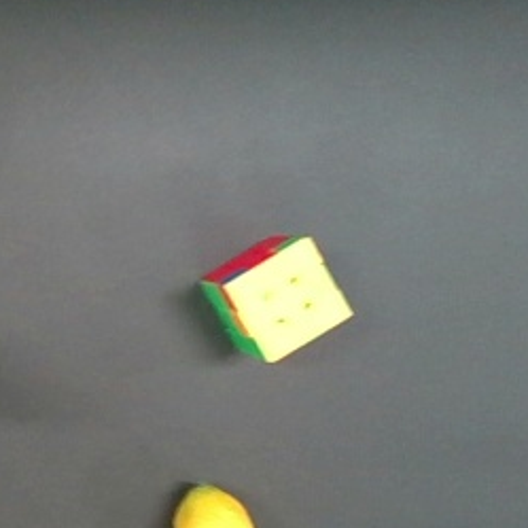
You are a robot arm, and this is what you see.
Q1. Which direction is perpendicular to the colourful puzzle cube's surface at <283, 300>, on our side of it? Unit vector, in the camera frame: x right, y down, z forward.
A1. [0.26, 0.03, -0.97]

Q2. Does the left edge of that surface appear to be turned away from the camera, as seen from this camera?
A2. no

